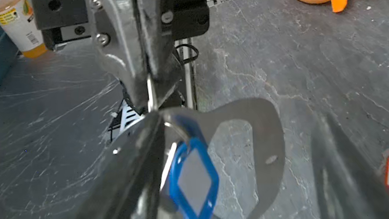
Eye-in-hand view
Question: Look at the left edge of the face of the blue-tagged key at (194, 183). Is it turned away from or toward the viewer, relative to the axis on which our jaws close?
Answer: Toward

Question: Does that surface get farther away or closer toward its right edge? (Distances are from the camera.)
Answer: Farther away

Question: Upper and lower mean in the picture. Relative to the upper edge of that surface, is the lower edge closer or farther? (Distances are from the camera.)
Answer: Farther

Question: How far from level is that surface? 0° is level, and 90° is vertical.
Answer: 71 deg

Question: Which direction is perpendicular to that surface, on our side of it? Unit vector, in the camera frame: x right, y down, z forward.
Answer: [0.61, 0.23, -0.75]

